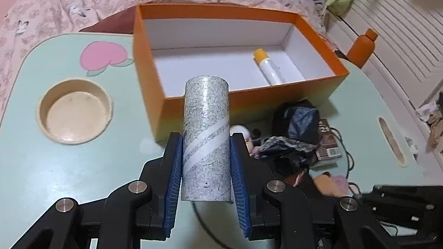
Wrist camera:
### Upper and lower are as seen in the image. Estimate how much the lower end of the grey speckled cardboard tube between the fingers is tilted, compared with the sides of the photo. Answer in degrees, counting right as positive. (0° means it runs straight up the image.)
0

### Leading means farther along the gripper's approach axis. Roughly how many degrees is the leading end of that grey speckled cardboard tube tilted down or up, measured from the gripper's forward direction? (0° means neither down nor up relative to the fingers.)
up by 46°

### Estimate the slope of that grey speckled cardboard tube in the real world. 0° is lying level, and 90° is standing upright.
15°

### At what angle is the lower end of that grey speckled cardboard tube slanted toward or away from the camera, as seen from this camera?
toward the camera by 15°

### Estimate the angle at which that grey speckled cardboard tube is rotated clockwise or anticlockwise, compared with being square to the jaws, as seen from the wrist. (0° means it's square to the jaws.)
0°

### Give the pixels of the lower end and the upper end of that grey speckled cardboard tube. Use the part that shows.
(207, 202) and (206, 75)

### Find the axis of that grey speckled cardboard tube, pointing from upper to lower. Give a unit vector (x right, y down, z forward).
(0.03, 0.95, -0.30)

